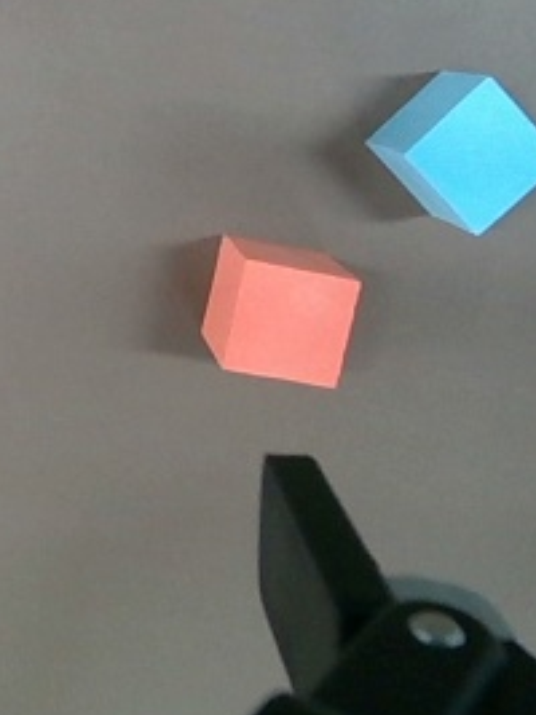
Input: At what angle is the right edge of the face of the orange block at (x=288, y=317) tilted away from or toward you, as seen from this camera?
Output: 15 degrees away
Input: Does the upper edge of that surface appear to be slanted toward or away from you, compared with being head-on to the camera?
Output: toward
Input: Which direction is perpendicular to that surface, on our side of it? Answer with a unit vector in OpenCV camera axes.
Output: x=0.23, y=0.31, z=-0.92
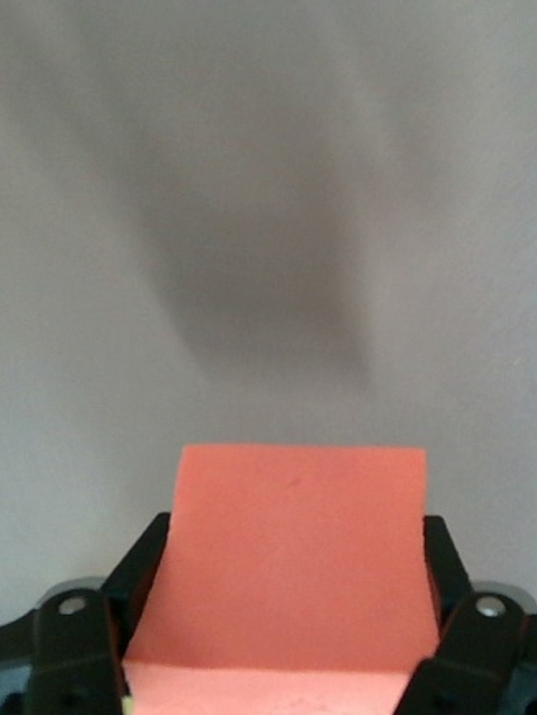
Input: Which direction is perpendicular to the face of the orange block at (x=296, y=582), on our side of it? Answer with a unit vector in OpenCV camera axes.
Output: x=-0.01, y=-0.82, z=-0.57
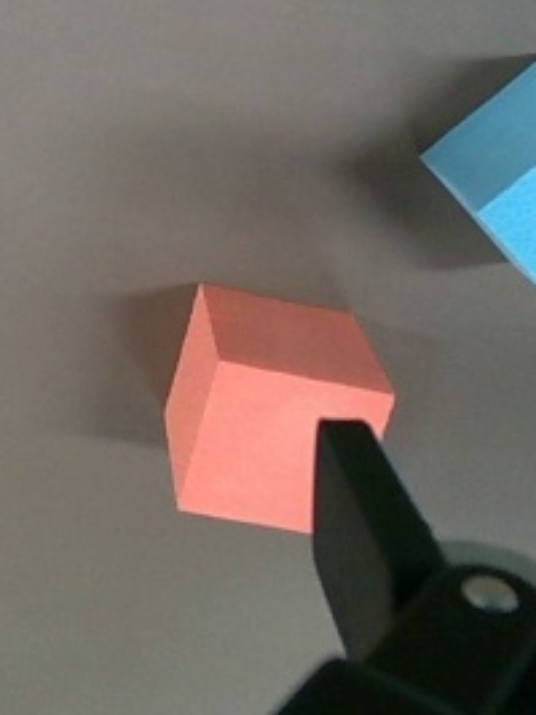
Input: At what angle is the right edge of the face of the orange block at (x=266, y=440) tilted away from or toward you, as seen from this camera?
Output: 10 degrees away
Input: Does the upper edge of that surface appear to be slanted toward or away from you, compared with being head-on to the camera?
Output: toward
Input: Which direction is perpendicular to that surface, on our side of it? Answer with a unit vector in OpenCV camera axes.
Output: x=0.16, y=0.47, z=-0.87
